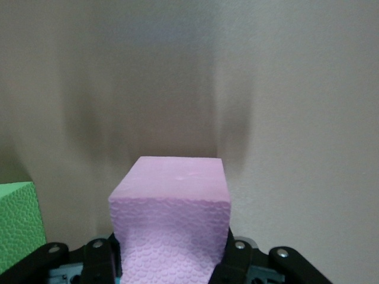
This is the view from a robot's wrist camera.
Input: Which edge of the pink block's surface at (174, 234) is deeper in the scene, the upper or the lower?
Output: lower
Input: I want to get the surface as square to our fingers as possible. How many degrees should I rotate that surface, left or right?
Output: turn it 3° right
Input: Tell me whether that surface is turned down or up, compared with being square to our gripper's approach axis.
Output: down
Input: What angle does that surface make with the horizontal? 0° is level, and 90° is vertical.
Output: 5°
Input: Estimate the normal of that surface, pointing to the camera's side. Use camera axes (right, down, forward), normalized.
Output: [-0.06, 0.29, -0.95]
